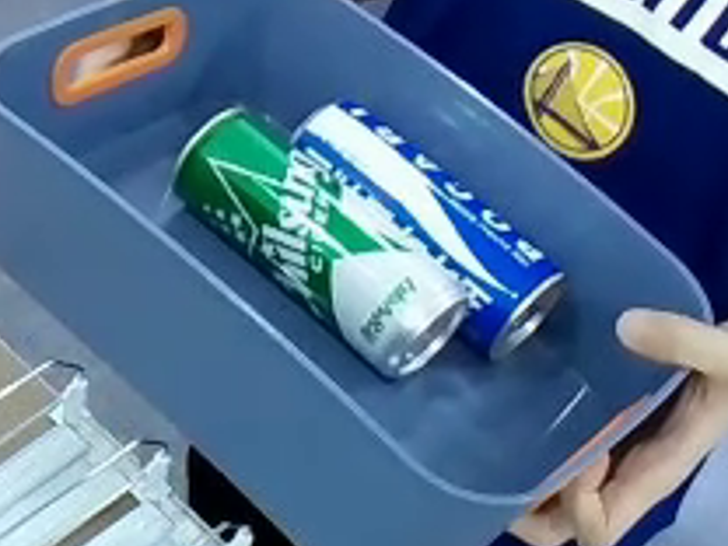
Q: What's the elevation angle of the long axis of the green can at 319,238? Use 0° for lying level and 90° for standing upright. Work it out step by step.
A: Ends: right 442,343; left 193,137
Axis, left to right (right, down, forward): (0.72, 0.63, -0.29)
Up: (0.28, -0.67, -0.68)
Result: 1 deg
